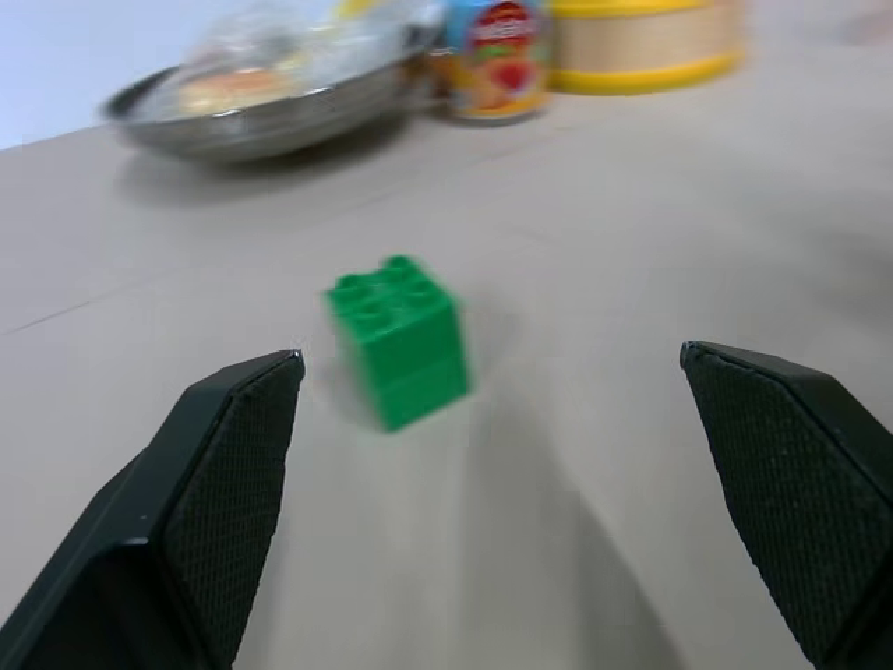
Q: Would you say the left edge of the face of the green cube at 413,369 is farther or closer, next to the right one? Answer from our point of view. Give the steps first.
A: Normal (right, down, forward): [0.43, 0.47, -0.77]
Result: Closer
